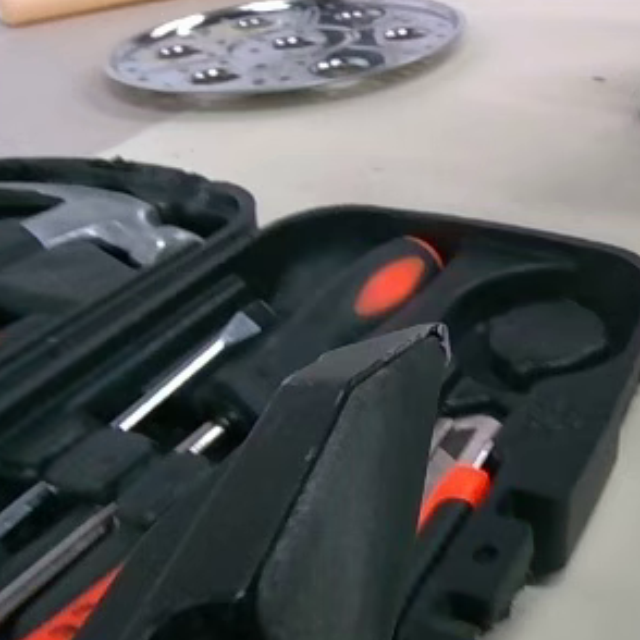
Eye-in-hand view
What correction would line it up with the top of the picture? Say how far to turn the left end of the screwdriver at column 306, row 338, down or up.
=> Turn it up by 37°.
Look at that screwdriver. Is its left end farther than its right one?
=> Nope.
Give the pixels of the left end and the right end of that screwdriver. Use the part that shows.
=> column 169, row 443 and column 430, row 245
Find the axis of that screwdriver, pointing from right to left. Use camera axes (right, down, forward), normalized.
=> (-0.65, 0.52, -0.56)
